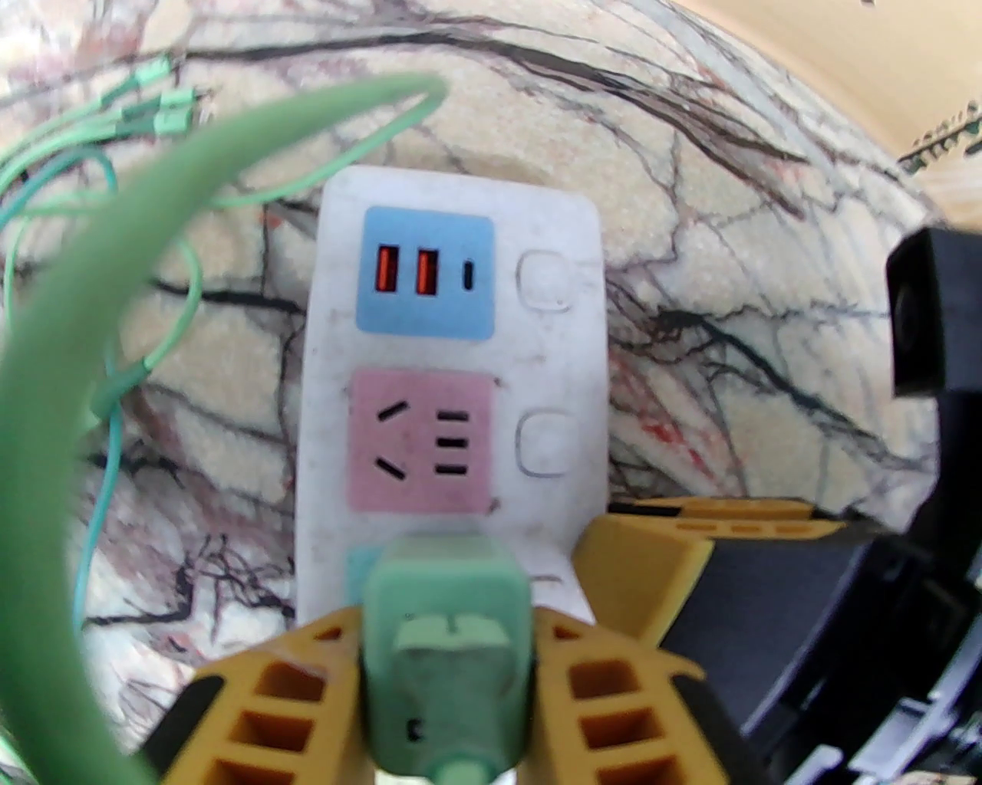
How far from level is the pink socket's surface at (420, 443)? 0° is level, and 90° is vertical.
1°
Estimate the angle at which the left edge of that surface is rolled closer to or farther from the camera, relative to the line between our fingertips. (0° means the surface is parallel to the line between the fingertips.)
6° closer
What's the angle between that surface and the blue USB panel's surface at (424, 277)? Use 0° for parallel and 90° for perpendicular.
1°
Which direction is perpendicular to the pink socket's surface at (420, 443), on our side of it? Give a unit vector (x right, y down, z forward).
x=0.24, y=-0.12, z=-0.96
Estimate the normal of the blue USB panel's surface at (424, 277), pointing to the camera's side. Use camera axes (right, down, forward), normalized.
x=0.24, y=-0.10, z=-0.97
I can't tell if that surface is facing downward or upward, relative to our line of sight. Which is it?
up
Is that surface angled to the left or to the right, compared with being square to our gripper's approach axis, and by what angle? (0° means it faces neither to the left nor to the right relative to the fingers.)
7° right
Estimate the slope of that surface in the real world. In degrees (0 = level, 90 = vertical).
1°
